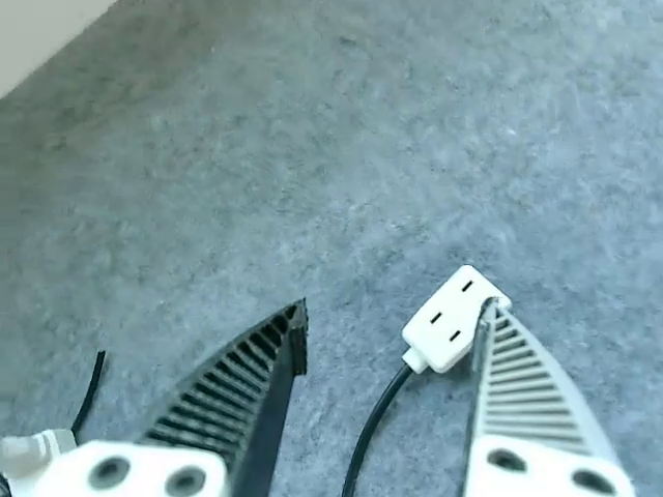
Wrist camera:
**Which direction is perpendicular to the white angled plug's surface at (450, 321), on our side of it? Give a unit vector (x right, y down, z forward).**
(-0.27, -0.29, -0.92)

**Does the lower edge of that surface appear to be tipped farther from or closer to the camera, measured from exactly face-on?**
Closer.

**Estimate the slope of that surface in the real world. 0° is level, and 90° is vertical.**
3°.

